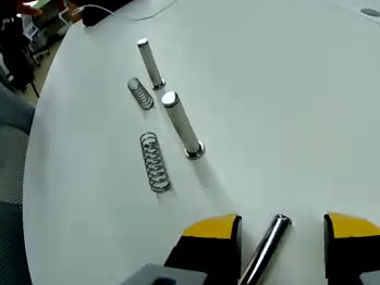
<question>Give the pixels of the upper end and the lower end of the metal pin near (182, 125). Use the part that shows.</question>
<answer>(167, 92) and (198, 157)</answer>
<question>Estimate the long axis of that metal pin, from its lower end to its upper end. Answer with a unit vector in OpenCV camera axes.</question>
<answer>x=-0.31, y=-0.59, z=-0.75</answer>
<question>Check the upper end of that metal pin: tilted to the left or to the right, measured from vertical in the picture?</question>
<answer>Left.</answer>
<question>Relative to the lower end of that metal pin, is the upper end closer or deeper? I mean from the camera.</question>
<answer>Closer.</answer>
